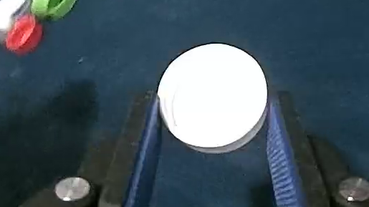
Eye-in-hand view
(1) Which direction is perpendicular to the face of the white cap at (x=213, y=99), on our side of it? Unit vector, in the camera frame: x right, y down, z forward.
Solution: [-0.13, -0.20, -0.97]
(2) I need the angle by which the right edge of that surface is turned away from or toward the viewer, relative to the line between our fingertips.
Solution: 5 degrees toward.
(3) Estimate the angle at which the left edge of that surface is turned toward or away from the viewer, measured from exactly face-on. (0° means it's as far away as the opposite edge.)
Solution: 4 degrees away.
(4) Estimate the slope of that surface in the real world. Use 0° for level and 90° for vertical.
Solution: 26 degrees.
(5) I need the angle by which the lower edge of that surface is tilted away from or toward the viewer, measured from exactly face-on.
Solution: 12 degrees toward.
